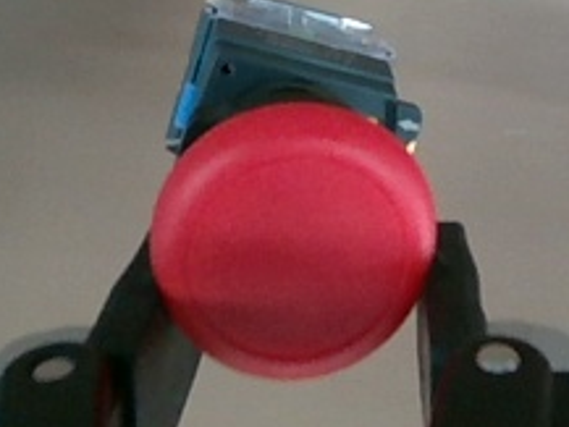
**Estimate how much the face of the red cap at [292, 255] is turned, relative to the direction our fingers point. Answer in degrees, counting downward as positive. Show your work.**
Normal (right, down, forward): [0.00, 0.41, -0.91]
Fingers: [0.08, -0.38, 0.92]
Result: 2

